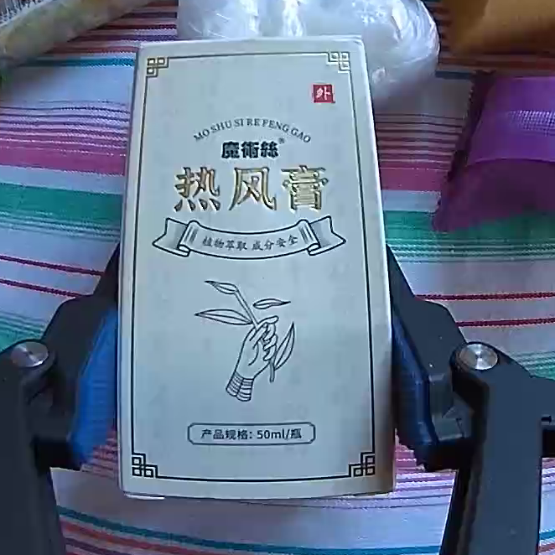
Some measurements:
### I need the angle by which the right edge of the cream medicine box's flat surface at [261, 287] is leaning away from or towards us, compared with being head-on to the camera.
Towards us by 3 deg

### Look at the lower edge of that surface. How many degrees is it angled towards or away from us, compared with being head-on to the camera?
Towards us by 7 deg

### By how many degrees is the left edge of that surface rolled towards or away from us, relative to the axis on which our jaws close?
Away from us by 4 deg

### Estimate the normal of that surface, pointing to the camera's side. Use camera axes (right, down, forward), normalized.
(-0.03, -0.13, -0.99)

